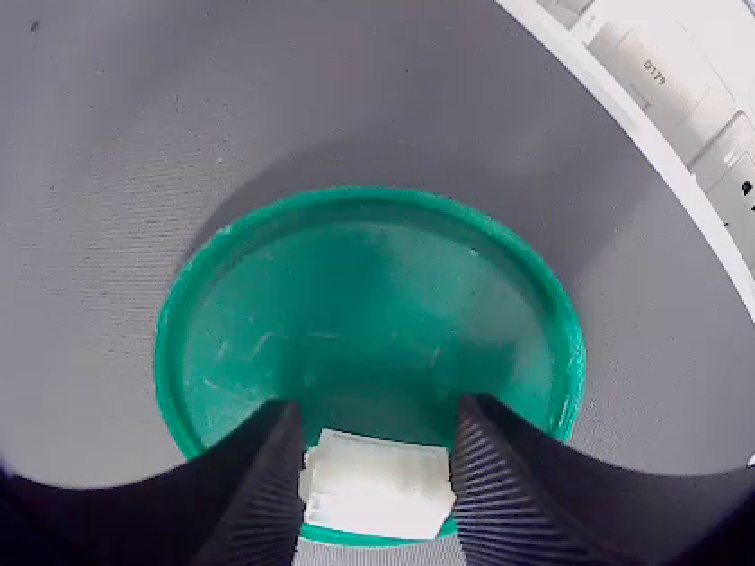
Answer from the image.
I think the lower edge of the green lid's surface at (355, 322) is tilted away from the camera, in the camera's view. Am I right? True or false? true
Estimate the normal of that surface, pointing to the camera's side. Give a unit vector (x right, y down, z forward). (0.03, 0.21, -0.98)
